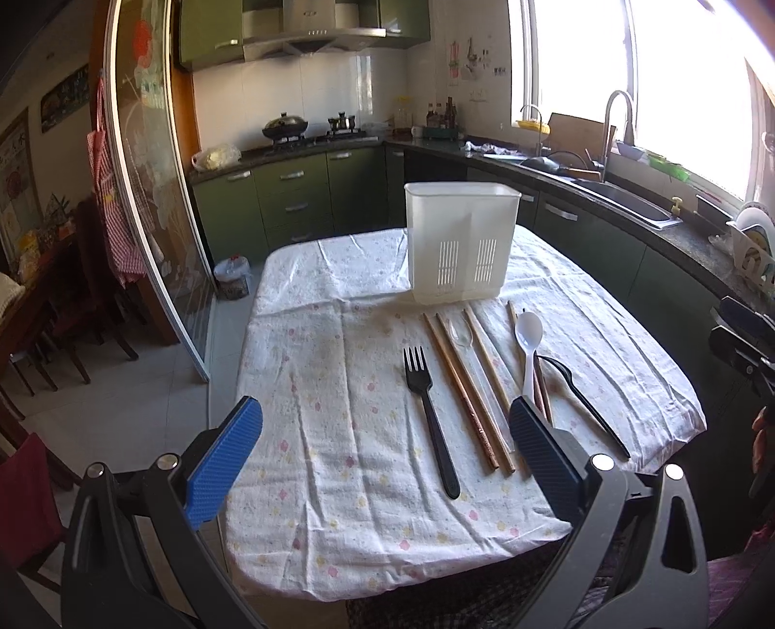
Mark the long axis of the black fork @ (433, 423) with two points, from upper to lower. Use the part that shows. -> (409, 348) and (455, 498)
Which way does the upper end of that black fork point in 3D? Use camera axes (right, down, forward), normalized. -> x=-0.17, y=-0.62, z=0.76
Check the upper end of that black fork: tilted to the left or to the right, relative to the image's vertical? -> Left
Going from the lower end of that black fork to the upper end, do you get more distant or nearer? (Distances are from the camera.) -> More distant
